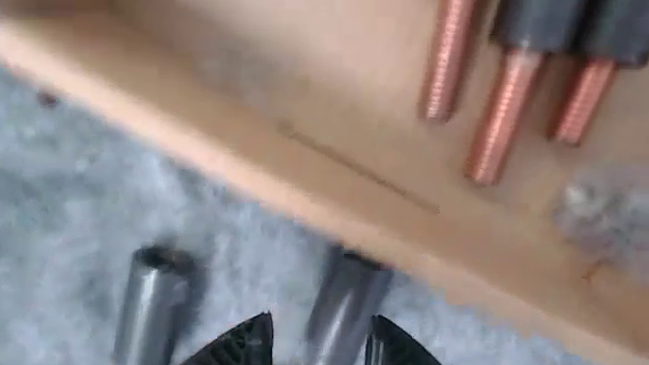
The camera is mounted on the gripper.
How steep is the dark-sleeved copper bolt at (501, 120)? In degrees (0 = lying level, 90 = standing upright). 7°
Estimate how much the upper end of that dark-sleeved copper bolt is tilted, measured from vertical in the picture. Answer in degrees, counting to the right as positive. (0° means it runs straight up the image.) 21
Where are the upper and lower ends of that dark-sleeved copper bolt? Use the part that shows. (528, 50) and (477, 184)
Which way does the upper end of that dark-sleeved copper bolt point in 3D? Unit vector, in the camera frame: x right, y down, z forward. x=0.23, y=-0.93, z=-0.28
